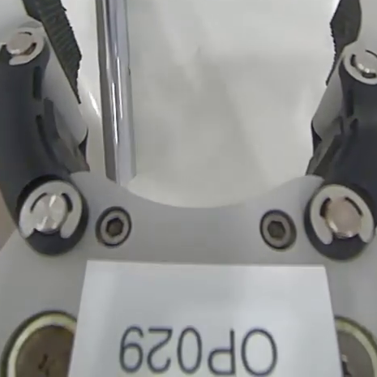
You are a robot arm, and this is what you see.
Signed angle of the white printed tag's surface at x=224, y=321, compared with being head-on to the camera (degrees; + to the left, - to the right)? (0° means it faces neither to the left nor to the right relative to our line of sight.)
-6

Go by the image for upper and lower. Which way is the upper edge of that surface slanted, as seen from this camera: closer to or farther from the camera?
Farther.

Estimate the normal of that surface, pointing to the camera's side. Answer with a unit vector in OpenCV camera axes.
[0.04, -0.39, -0.92]

